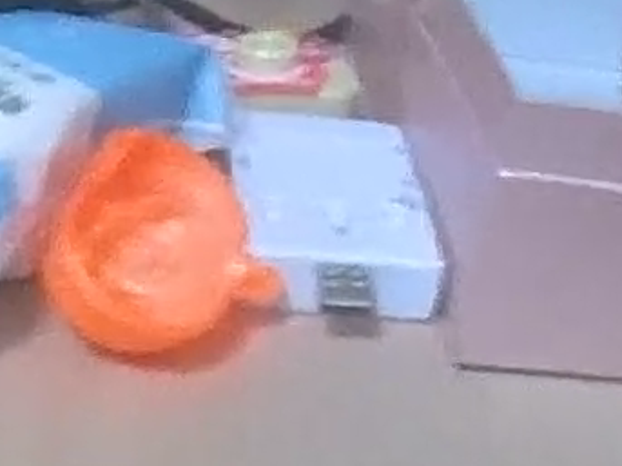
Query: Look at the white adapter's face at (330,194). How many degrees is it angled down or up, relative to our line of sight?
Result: 61 degrees up
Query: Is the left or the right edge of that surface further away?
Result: right
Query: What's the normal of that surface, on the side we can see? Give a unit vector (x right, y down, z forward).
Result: x=0.12, y=-0.86, z=-0.50
